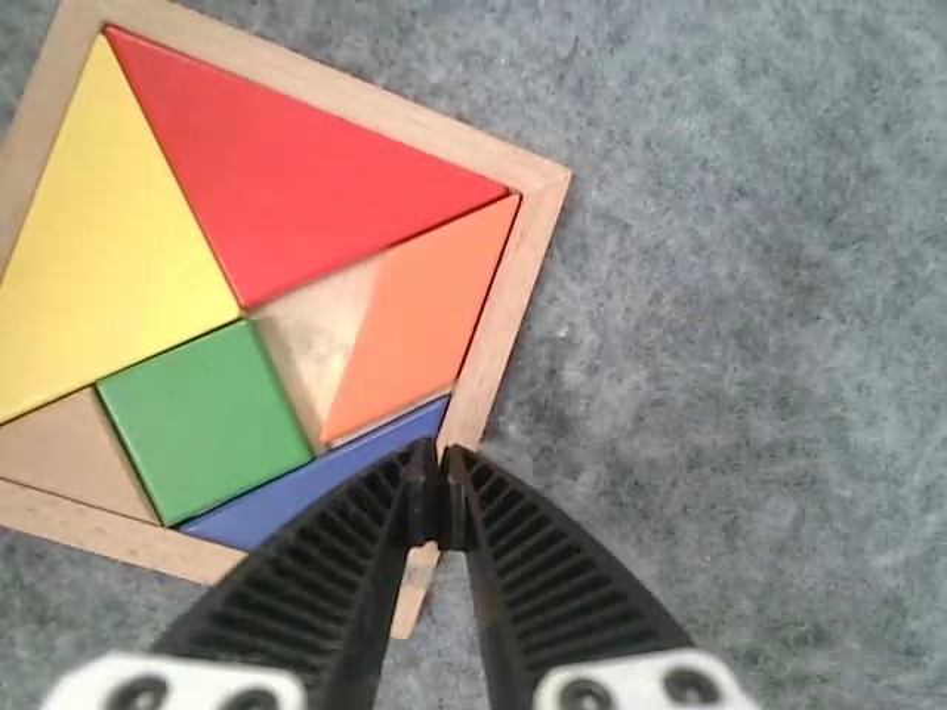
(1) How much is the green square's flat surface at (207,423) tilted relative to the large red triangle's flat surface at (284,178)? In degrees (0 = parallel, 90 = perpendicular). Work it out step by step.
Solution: Normal (right, down, forward): x=0.13, y=0.01, z=-0.99
Other normal: x=0.15, y=-0.01, z=-0.99
Result: 1 degree
